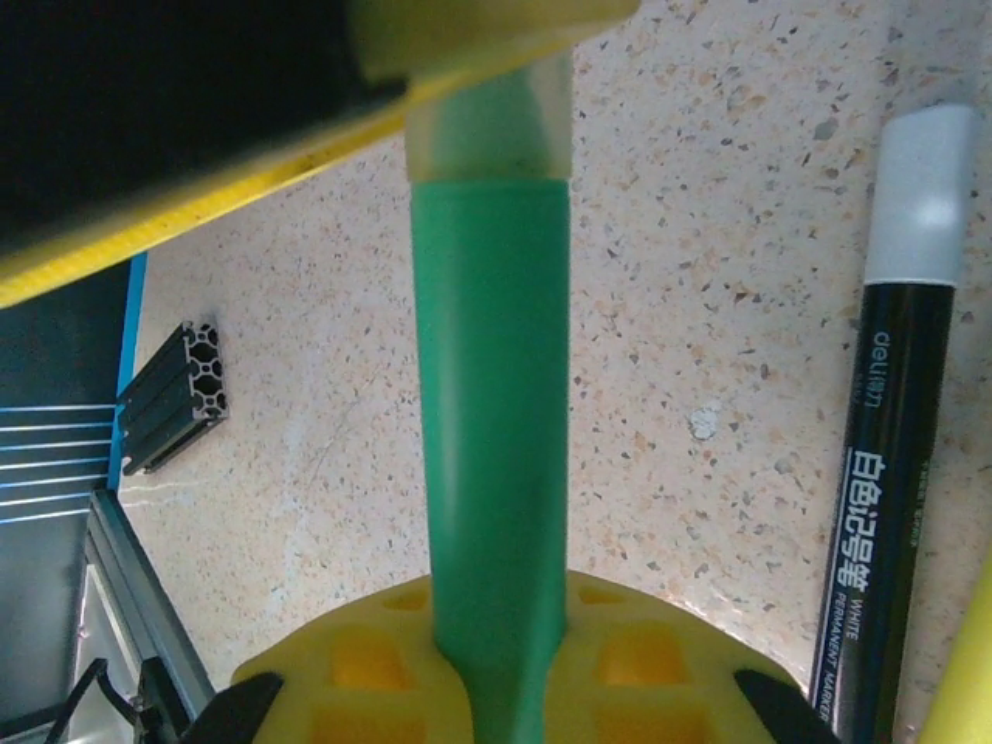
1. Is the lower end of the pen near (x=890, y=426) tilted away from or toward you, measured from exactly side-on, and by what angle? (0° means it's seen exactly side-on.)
6 degrees away.
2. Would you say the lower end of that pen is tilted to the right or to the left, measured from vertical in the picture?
Left.
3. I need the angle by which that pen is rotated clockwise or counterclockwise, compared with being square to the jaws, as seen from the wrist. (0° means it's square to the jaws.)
6 degrees CW.
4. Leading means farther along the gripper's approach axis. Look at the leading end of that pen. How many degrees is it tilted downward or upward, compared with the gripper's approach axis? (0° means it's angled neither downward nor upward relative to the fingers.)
68 degrees up.
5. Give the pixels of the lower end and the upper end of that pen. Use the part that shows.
(x=844, y=743) and (x=934, y=105)
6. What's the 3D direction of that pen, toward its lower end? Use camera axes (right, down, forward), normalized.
[-0.08, 0.99, 0.07]
